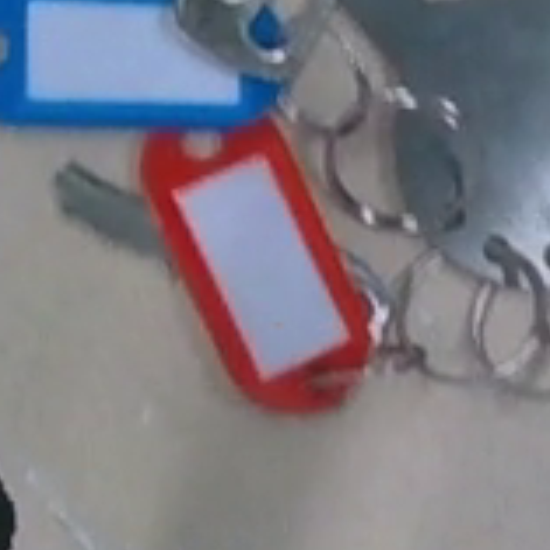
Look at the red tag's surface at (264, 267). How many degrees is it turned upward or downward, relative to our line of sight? up by 1 degree
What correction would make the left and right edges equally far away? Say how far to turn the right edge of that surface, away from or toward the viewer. turn it toward the viewer by 5 degrees
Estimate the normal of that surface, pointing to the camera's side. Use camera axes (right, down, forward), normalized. x=0.09, y=-0.01, z=-1.00
